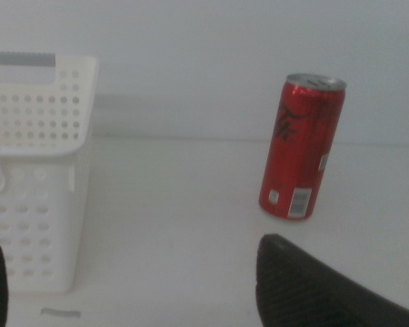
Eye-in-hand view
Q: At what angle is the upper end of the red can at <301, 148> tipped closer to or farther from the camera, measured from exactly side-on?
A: 24 degrees closer to the camera
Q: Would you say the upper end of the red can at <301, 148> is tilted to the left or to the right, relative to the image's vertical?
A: To the right
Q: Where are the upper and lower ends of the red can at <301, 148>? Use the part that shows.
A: <318, 75> and <284, 218>
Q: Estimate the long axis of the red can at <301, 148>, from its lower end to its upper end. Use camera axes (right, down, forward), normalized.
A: x=0.11, y=-0.89, z=-0.45
